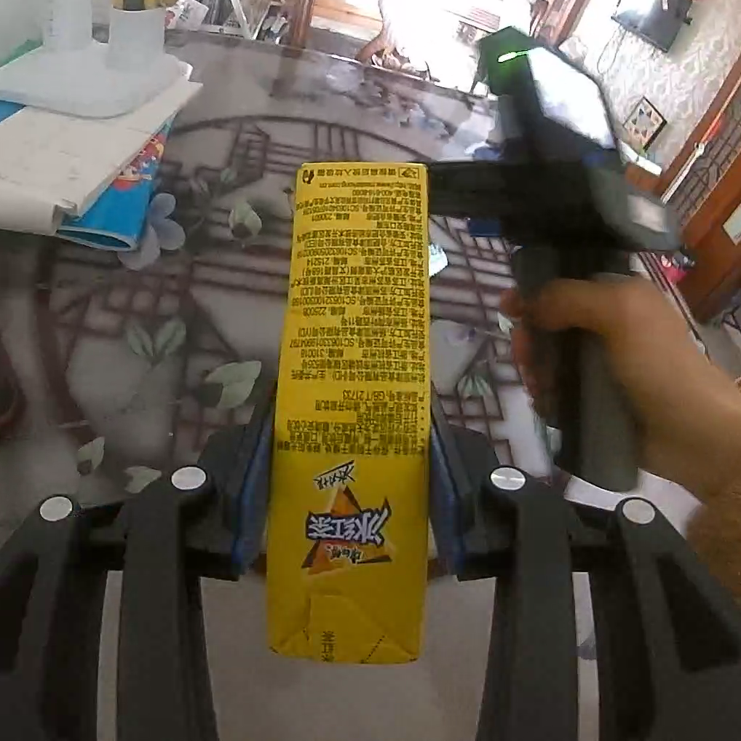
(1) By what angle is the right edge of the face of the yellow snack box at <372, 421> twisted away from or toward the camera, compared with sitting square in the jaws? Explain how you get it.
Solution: Normal (right, down, forward): (-0.04, -0.20, -0.98)
Line between the fingertips: (1.00, 0.00, 0.06)
Result: 6° toward the camera.
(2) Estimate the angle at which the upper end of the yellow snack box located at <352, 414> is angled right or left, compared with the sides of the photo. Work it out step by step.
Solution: Ends: upper <367, 161>; lower <334, 662>
Result: 4° right.
